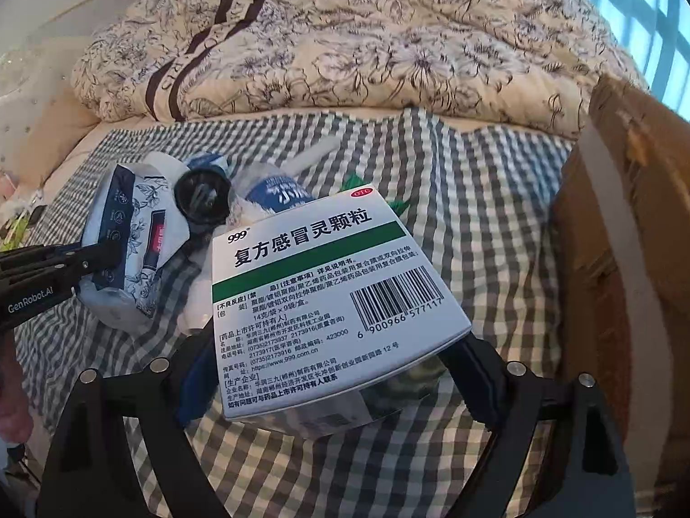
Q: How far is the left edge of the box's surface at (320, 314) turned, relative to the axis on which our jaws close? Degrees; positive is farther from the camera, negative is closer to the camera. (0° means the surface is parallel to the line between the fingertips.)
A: 7
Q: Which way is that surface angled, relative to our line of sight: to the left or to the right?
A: left
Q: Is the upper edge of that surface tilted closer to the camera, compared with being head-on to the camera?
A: no
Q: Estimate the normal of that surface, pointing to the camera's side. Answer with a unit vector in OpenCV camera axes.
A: (-0.11, -0.60, -0.79)
